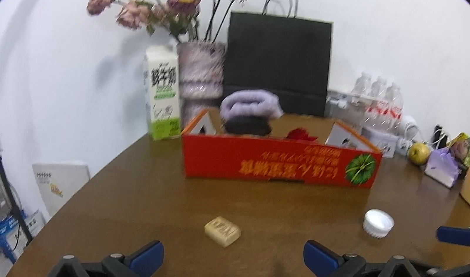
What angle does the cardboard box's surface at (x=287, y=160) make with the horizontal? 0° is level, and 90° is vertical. 87°.
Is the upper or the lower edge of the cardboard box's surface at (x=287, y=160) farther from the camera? Lower.
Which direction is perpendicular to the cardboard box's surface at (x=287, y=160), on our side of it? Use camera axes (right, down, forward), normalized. (-0.03, 0.34, -0.94)
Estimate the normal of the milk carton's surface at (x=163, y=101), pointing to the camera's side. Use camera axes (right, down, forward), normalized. (0.54, 0.26, -0.80)
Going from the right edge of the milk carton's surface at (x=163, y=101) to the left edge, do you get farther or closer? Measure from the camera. Closer.
